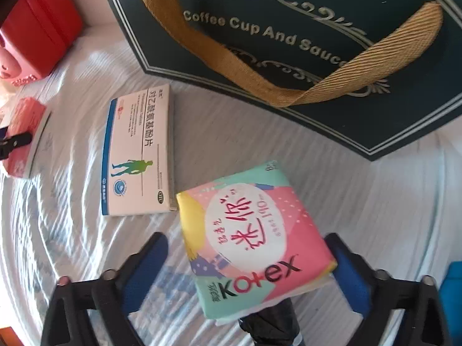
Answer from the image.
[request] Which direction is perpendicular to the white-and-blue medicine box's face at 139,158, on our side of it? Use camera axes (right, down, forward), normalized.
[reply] [-0.01, -0.21, -0.98]
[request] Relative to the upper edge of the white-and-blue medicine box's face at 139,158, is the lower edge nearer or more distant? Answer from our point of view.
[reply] nearer
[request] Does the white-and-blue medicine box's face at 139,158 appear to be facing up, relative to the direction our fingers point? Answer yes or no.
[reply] yes
